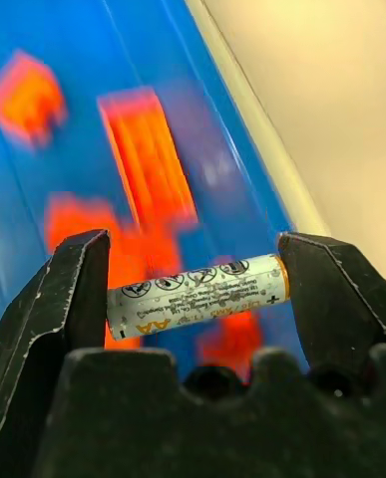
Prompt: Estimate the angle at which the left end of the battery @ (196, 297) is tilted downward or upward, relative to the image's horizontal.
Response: 14° down

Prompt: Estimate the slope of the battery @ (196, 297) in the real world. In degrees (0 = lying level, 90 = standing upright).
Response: 10°

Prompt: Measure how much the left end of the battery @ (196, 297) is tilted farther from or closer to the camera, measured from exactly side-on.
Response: 7° closer

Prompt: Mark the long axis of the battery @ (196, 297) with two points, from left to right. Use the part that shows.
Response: (107, 319) and (287, 274)

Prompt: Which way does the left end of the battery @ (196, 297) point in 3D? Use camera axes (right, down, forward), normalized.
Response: x=-0.96, y=0.23, z=-0.14

